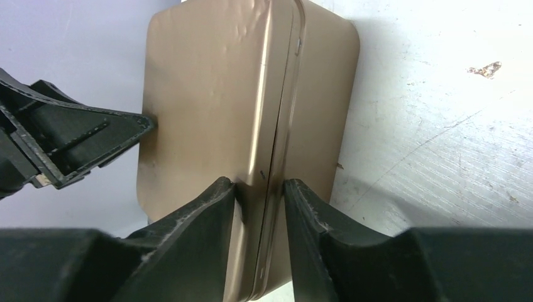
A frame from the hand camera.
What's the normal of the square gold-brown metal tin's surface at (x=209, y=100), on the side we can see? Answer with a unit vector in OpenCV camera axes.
(-0.76, 0.02, -0.65)
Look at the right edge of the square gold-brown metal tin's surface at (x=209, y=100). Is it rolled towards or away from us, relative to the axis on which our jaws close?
Towards
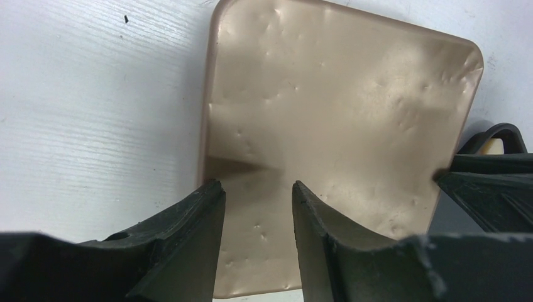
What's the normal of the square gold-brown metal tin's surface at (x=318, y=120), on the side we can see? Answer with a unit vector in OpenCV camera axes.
(0.31, 0.26, -0.91)
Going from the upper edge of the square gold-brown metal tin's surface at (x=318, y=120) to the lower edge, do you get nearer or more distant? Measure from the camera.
More distant
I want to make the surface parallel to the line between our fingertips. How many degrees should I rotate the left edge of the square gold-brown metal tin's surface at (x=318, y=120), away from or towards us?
Turn it away from us by 19 deg
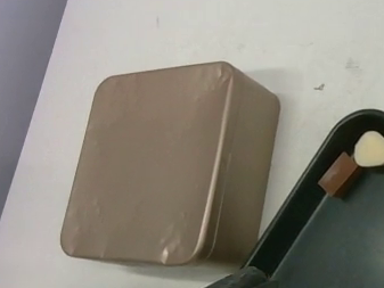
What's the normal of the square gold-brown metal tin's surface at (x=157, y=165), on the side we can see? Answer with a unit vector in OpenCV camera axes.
(-0.70, -0.33, -0.64)
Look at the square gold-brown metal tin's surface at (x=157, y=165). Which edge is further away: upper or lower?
Upper
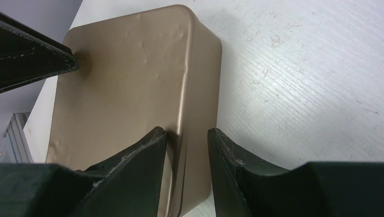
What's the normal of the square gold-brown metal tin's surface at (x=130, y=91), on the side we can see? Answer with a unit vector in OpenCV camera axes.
(-0.48, -0.08, -0.87)
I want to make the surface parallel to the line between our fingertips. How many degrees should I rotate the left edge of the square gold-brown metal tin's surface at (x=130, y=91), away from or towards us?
Turn it towards us by 30 deg
